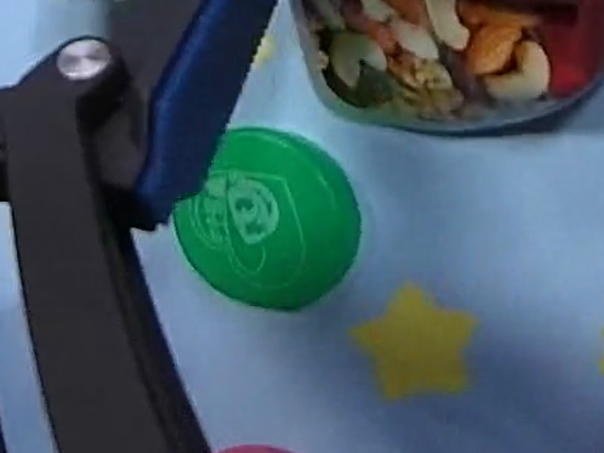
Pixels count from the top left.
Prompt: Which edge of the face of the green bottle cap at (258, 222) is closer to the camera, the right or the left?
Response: the right edge

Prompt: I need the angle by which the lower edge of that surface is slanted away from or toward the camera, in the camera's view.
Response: 6 degrees away from the camera

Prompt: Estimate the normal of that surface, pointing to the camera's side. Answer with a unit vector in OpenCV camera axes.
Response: [-0.40, 0.10, -0.91]

